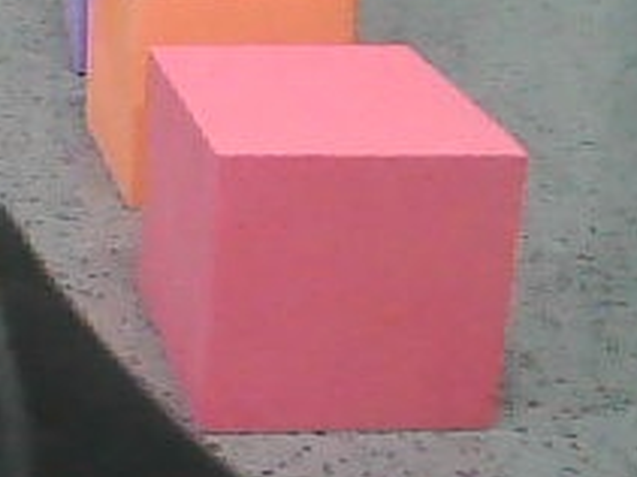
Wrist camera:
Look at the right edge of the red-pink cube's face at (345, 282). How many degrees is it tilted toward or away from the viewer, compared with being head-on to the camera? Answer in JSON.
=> {"direction": "away", "degrees": 18}
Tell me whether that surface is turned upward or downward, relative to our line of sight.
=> Down
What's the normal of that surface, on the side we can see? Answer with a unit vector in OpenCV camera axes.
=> [0.27, 0.45, -0.85]
